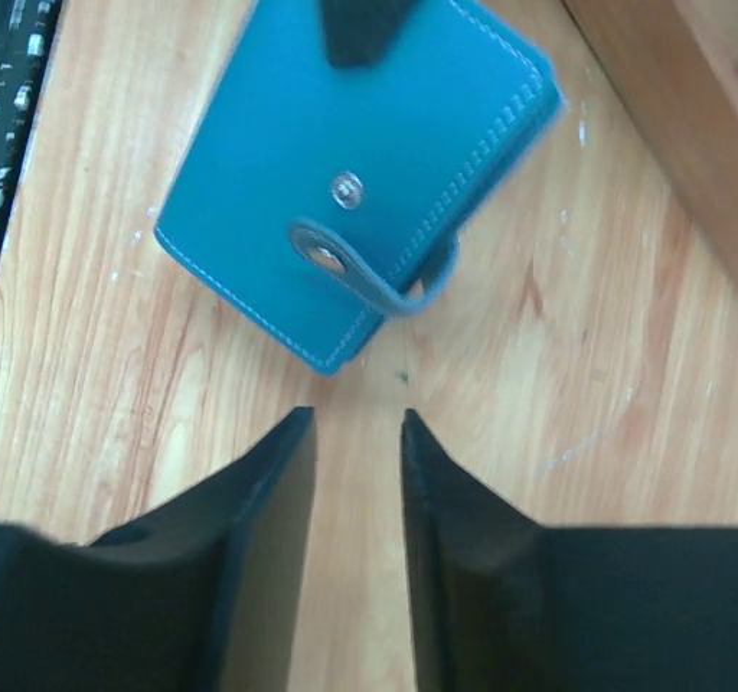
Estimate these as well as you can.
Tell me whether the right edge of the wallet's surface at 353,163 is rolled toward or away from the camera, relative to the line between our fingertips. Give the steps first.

Normal (right, down, forward): (-0.38, 0.31, -0.87)
Line between the fingertips: (1.00, 0.00, -0.02)
Result: Toward

